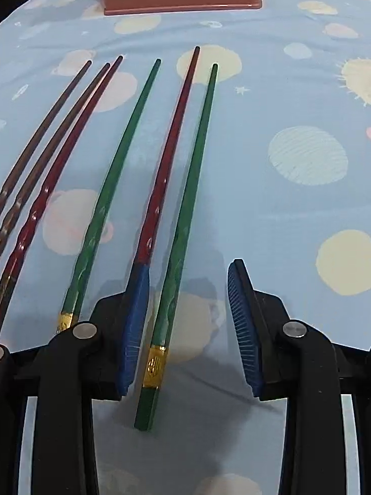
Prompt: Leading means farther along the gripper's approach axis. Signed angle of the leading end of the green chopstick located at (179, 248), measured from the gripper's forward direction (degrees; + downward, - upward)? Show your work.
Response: Ends: upper (215, 64); lower (142, 430)
Axis, lower to upper (right, down, forward): [0.17, -0.91, 0.38]
Fingers: [0.01, -0.41, 0.91]
Result: -43

